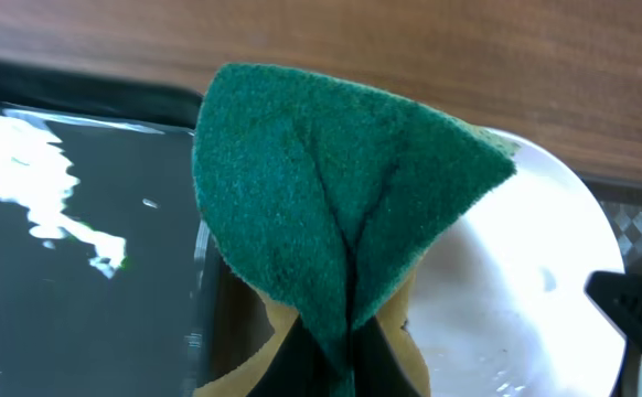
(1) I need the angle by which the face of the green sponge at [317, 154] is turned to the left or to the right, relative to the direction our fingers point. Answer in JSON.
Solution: {"direction": "left", "degrees": 5}
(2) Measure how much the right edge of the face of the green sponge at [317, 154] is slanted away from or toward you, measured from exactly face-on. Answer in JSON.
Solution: {"direction": "toward", "degrees": 7}
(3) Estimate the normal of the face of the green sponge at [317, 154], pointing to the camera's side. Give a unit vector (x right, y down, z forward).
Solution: x=-0.12, y=-0.02, z=-0.99
